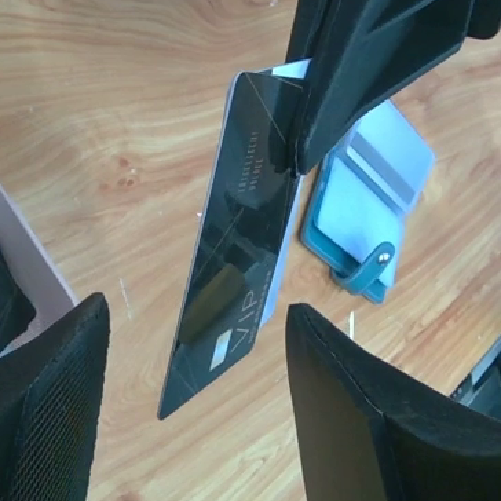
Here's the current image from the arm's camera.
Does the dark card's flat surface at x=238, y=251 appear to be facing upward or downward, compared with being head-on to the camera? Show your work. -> Normal (right, down, forward): [0.75, 0.33, -0.58]
Result: downward
